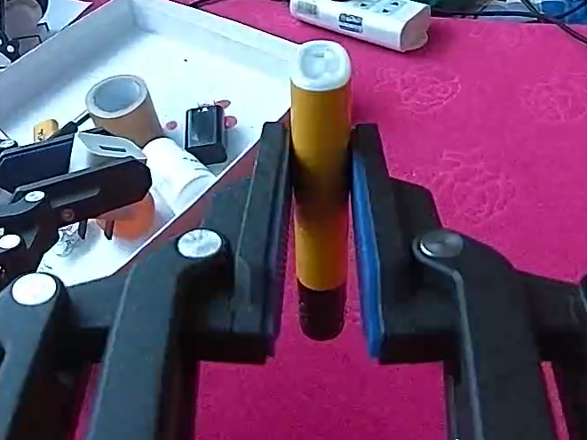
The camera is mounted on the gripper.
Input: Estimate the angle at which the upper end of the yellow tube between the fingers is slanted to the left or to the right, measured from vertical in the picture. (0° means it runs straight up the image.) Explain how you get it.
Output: Ends: upper (316, 42); lower (328, 339)
Result: 2 degrees to the left
